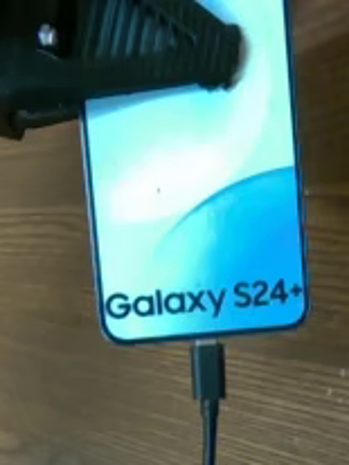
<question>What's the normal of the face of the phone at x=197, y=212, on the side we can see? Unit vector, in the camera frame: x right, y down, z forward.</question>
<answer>[0.03, -0.13, -0.99]</answer>
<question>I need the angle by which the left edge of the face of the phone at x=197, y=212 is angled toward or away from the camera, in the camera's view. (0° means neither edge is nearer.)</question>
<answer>4 degrees toward the camera.</answer>
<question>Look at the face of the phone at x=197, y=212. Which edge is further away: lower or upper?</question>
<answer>The upper edge.</answer>
